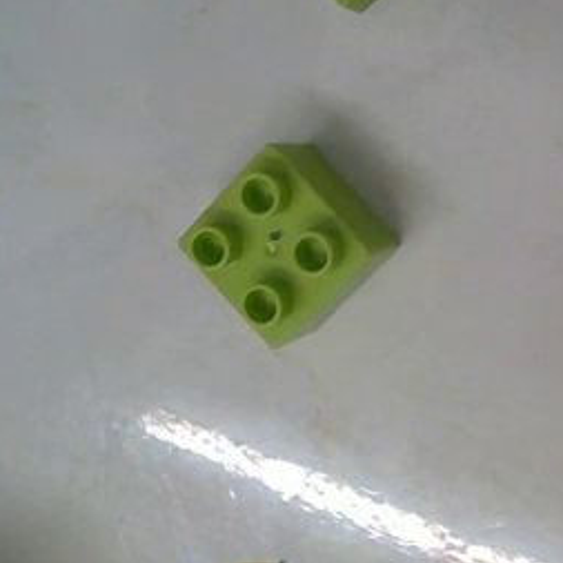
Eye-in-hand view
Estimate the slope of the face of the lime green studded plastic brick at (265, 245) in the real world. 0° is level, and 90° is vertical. 1 degree
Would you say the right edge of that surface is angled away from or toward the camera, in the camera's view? Toward
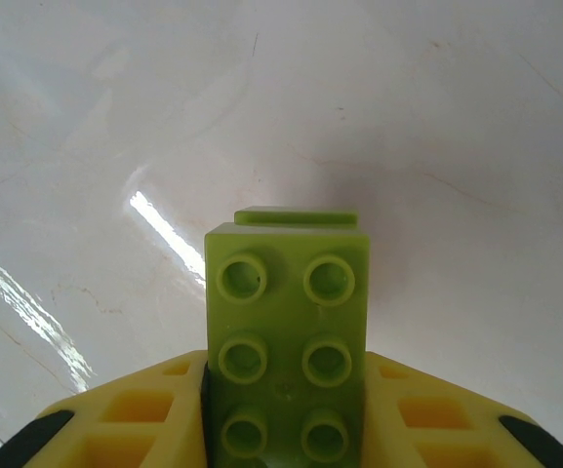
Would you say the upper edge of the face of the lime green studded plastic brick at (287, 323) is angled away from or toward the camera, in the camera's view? Toward
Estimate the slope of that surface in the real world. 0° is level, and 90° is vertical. 8 degrees
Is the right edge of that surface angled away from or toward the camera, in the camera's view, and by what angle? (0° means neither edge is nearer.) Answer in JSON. {"direction": "toward", "degrees": 2}
